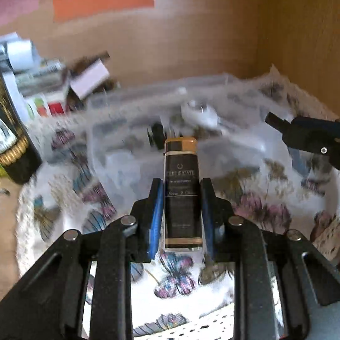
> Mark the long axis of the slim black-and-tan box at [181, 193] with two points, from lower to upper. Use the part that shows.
[183, 250] and [180, 136]
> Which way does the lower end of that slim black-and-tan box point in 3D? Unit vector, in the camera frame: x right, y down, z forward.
(-0.01, 0.86, -0.52)
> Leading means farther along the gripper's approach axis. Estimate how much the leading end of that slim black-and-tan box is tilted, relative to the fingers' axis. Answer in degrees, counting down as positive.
-33
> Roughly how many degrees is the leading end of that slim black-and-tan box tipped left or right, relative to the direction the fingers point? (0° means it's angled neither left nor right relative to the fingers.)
Left by 2 deg.
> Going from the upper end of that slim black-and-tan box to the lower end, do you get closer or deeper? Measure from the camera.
Closer.
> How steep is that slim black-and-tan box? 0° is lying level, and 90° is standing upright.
10 deg.
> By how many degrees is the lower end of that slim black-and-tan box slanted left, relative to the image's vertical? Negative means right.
-2
